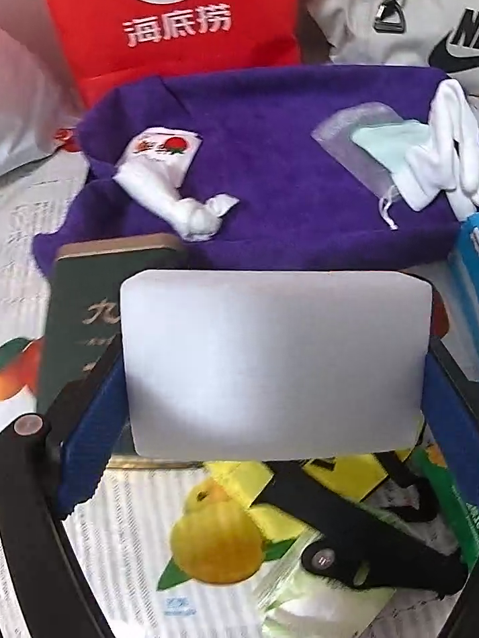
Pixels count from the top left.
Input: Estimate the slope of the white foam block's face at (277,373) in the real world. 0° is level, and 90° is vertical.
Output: 37°
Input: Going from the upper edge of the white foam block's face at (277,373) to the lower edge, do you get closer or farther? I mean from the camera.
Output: Farther
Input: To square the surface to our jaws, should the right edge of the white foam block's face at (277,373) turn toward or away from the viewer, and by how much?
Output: Turn it 3° toward the viewer
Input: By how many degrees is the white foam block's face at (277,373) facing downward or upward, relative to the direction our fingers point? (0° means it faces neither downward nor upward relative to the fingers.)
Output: 16° up
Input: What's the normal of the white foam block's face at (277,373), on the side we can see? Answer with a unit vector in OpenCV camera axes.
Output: (-0.02, 0.21, -0.98)
